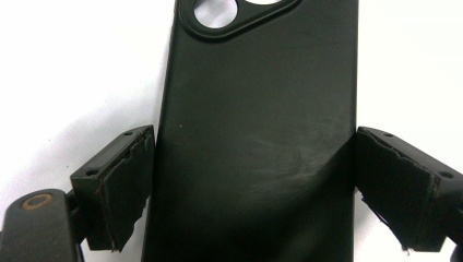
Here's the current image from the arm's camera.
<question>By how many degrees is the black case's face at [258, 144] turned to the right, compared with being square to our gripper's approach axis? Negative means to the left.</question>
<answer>-3</answer>
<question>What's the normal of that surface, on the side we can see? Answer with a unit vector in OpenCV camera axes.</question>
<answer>(-0.04, -0.12, -0.99)</answer>
